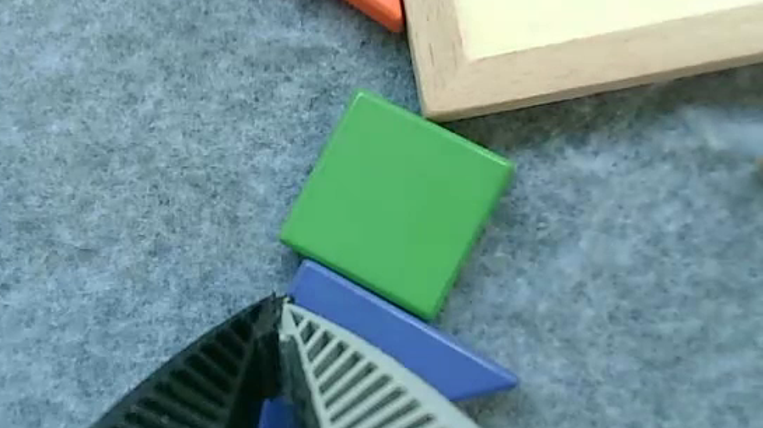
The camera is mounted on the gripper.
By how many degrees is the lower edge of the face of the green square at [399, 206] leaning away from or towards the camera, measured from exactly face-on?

towards by 6 degrees

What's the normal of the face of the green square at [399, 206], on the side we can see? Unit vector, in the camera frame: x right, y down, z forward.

[-0.01, -0.10, -1.00]

